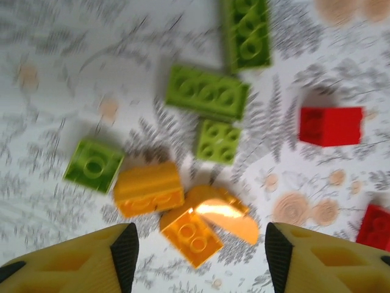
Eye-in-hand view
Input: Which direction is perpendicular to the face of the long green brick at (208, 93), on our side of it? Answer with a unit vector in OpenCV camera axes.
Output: [0.21, 0.22, -0.95]
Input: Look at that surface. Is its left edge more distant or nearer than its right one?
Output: Nearer
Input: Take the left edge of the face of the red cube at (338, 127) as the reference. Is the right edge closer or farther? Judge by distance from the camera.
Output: Farther
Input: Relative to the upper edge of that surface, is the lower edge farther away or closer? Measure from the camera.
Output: Farther away
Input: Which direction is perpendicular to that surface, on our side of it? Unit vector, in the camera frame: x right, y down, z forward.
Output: [0.19, 0.17, -0.97]
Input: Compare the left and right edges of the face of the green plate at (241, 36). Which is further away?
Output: The right edge
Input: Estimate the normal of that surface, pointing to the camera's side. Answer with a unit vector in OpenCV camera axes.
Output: [0.20, 0.21, -0.96]
